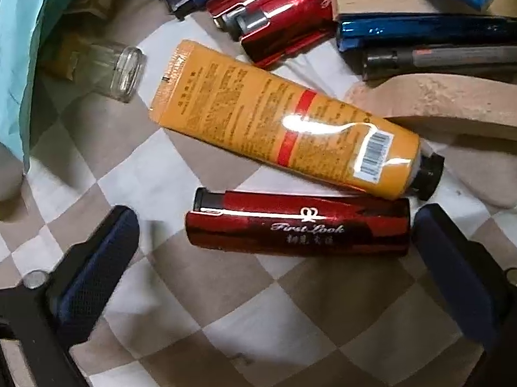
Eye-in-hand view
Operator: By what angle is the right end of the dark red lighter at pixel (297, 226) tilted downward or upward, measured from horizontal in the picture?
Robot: 4° down
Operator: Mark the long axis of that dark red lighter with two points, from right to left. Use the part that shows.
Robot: (409, 228) and (185, 215)
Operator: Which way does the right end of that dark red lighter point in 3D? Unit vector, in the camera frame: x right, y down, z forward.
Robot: [0.98, 0.07, -0.16]
